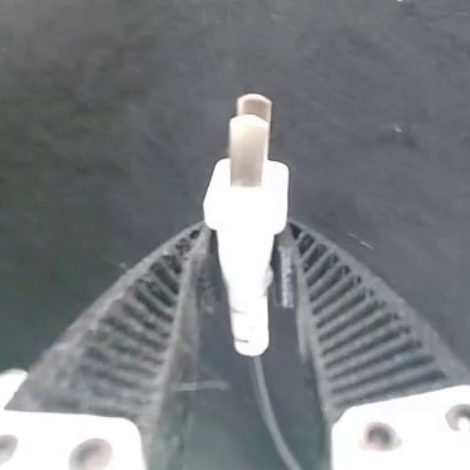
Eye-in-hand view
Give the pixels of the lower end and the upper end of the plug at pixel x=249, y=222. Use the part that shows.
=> x=248, y=356 and x=250, y=94
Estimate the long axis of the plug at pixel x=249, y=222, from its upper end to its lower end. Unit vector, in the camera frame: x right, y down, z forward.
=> (0.01, 0.82, 0.57)
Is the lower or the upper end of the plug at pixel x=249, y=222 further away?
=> the lower end
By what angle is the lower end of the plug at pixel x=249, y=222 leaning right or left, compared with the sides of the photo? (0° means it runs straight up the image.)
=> 0°
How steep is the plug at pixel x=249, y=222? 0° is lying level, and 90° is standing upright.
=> 37°
